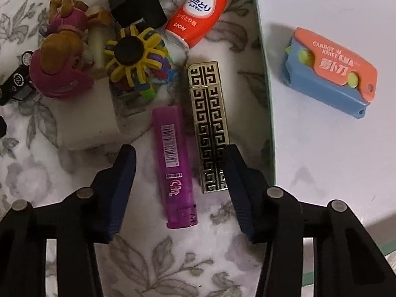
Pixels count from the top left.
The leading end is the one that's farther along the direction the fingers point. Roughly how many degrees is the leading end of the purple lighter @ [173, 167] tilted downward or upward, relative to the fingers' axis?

up by 63°

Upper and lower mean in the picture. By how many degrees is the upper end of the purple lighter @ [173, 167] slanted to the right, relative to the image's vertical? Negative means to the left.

-7

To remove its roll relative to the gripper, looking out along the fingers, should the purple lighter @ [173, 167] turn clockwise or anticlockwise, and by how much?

turn it clockwise by 8°

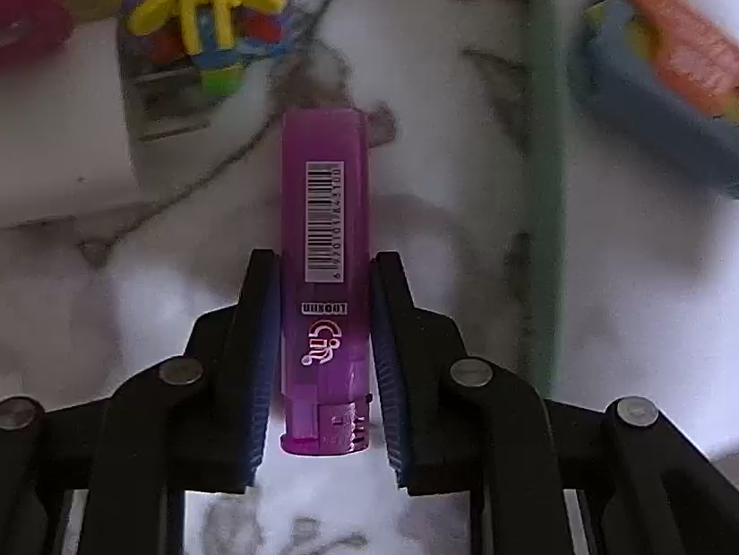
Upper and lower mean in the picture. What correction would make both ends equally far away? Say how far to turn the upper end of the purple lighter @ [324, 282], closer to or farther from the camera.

turn it farther from the camera by 8°

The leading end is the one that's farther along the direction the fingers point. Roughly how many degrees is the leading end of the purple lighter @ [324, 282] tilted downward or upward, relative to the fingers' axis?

up by 65°

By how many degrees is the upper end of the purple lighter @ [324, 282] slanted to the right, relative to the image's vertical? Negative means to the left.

0

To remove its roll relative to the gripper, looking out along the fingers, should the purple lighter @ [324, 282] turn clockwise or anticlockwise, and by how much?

turn it clockwise by 1°

